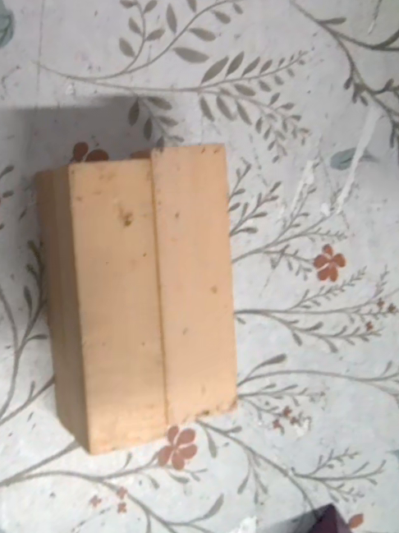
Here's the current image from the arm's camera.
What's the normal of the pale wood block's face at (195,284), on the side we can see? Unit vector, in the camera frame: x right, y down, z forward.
[0.54, 0.07, -0.84]

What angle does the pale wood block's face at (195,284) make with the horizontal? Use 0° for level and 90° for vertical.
0 degrees

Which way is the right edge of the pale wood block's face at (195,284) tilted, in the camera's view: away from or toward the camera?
away

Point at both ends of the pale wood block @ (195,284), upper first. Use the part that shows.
(186,146) and (204,424)

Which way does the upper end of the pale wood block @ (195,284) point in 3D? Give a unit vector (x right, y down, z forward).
[-0.07, -0.99, -0.12]

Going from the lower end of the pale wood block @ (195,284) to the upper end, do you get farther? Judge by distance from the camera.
no

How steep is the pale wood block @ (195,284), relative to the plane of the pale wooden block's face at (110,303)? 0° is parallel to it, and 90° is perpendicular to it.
0 degrees

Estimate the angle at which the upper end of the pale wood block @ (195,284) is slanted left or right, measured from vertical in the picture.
left by 4 degrees

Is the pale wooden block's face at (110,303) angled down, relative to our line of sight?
yes

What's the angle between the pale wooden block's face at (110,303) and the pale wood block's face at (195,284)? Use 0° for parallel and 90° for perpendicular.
1 degree

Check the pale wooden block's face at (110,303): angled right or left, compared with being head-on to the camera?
right

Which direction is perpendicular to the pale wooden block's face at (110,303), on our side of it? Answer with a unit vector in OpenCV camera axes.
[0.56, 0.07, -0.83]

